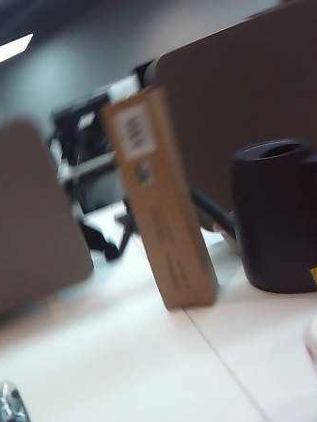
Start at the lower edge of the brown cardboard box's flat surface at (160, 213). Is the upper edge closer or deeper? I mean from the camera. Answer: closer
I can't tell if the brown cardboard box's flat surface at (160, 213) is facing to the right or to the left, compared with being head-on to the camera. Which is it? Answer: left
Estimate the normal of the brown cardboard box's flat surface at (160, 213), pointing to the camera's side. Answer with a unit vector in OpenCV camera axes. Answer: x=-0.23, y=0.30, z=-0.93
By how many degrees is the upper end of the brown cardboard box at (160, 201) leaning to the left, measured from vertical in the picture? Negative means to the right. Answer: 18
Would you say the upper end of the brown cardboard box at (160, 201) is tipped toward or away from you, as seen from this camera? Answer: toward
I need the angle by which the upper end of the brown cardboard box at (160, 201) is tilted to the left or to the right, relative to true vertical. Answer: 4° right
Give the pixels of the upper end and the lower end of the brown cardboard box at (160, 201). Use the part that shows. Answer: (127, 96) and (194, 307)
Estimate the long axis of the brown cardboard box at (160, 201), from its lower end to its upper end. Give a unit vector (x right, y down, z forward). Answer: x=-0.29, y=-0.93, z=-0.23
